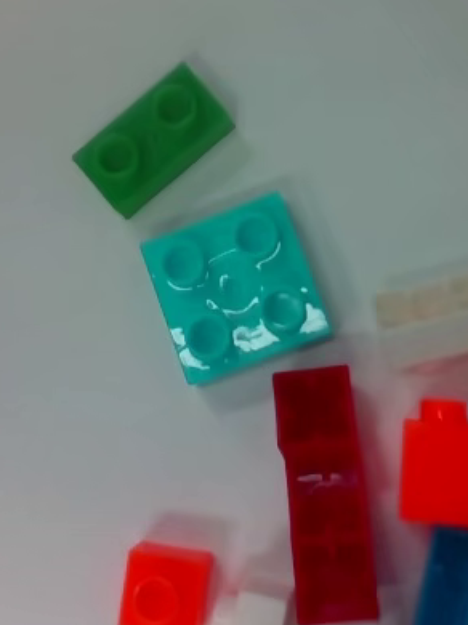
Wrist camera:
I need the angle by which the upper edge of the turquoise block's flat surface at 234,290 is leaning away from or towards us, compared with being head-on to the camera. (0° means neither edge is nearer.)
7 degrees away.
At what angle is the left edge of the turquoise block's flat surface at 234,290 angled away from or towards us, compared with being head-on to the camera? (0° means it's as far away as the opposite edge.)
7 degrees away.
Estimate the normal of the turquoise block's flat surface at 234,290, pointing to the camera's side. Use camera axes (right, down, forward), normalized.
x=-0.13, y=-0.10, z=-0.99
